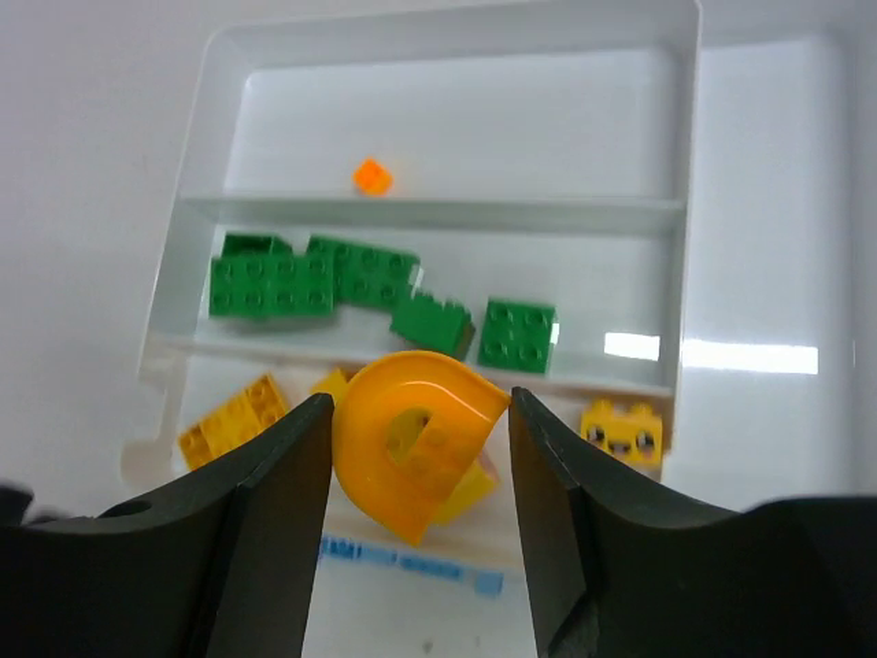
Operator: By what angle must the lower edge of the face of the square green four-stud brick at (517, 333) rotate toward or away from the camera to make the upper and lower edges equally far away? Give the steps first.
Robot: Normal (right, down, forward): (-0.22, -0.23, -0.95)
Result: Turn it 13° away from the camera.
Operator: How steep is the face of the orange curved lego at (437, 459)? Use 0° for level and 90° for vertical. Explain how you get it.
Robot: Normal (right, down, forward): (-0.08, -0.06, -0.99)
Up: (-0.27, -0.17, -0.95)
Result: 12°.
